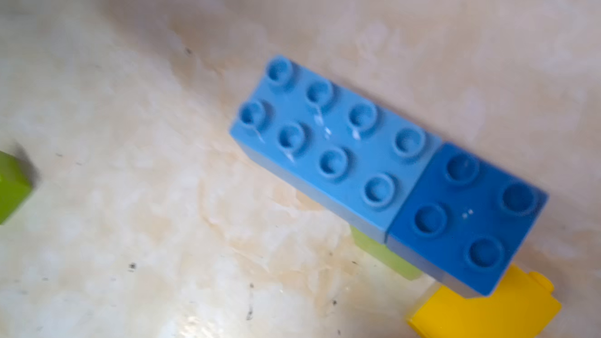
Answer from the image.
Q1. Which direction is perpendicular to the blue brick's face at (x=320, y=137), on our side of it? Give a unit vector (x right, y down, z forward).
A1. [-0.25, -0.42, -0.87]

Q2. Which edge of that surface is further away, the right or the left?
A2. Left.

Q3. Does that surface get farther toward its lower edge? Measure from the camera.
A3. No.

